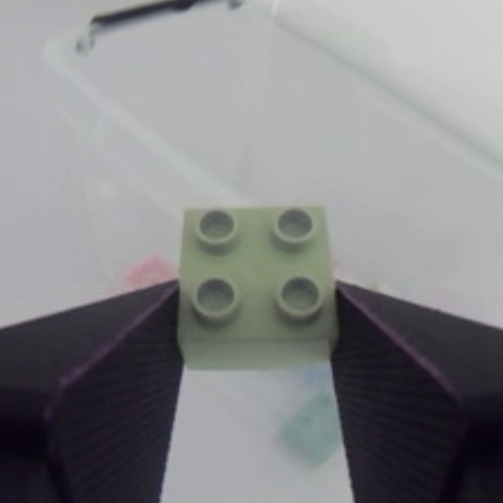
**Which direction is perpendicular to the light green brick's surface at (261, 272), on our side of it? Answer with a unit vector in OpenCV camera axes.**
x=-0.05, y=-0.38, z=-0.93

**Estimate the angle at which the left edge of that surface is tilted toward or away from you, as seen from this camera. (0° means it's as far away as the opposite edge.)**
away by 2 degrees

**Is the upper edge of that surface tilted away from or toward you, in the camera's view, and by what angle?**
away by 20 degrees

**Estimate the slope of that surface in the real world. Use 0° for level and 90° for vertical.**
22 degrees

